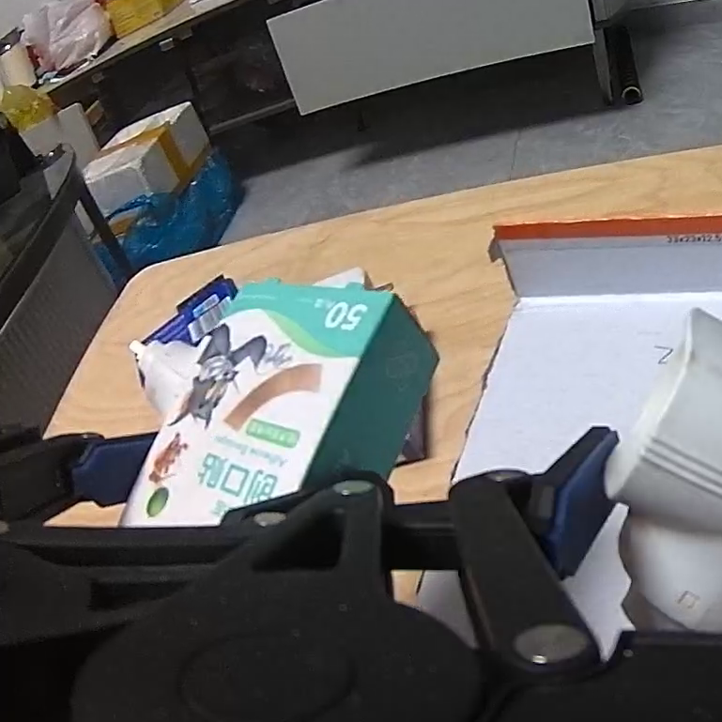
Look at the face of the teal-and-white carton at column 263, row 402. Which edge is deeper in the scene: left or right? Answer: The left edge
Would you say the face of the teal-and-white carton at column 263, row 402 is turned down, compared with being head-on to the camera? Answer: No
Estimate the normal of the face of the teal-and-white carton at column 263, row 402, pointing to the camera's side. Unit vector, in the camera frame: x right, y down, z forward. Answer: x=-0.51, y=-0.56, z=-0.65
